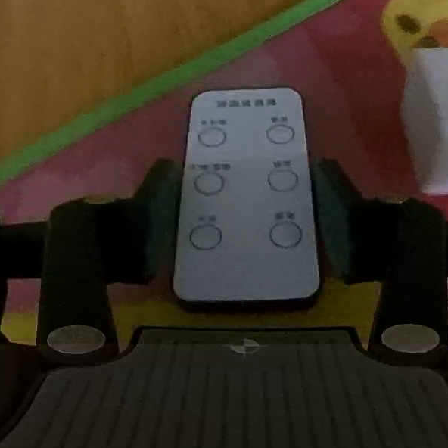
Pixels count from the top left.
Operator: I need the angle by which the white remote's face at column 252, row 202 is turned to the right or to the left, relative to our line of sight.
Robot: 3 deg to the left.
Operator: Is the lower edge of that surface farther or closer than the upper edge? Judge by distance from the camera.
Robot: Closer.
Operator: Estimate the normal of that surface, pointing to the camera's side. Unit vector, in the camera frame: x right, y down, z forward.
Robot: (-0.09, -0.52, -0.85)
